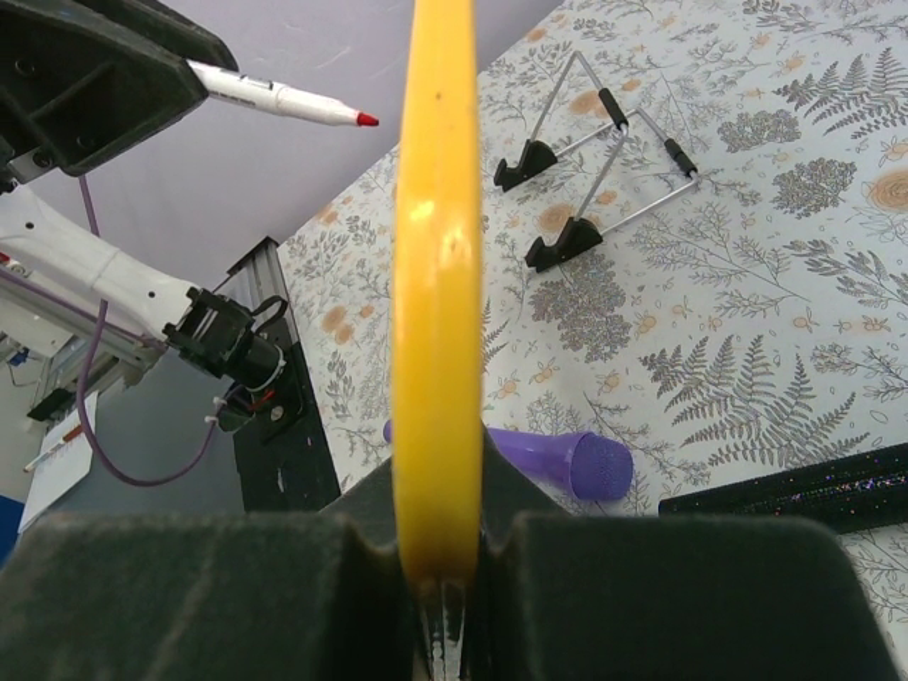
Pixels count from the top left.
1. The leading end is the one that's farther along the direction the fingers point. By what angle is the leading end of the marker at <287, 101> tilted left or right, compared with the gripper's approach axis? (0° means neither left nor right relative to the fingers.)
64 deg left
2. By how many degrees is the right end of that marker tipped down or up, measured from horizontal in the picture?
14 deg down
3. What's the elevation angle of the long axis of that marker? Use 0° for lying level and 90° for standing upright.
26 deg
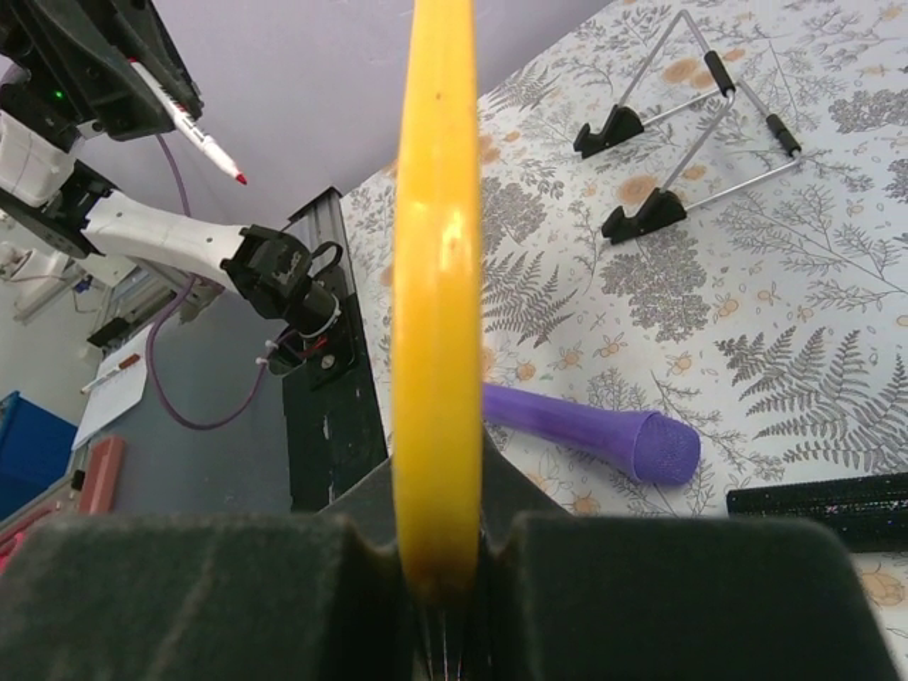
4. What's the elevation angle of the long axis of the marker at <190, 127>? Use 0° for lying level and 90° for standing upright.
30 deg
